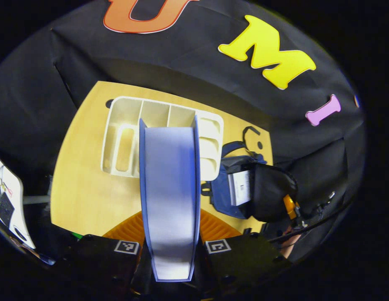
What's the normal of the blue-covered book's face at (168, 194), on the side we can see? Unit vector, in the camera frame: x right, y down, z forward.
(0.22, -0.13, -0.97)
